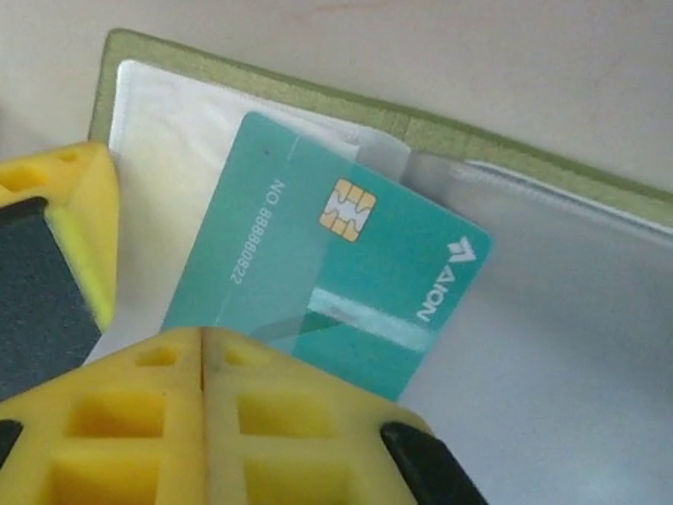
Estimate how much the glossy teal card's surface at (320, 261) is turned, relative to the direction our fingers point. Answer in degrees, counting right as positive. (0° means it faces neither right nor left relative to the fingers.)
-43
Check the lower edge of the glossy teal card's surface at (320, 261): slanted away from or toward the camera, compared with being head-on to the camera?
away
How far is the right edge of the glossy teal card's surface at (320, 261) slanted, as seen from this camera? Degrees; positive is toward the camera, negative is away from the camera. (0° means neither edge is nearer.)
31
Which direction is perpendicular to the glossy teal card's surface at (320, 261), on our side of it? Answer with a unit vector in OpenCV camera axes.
(-0.47, 0.24, -0.85)
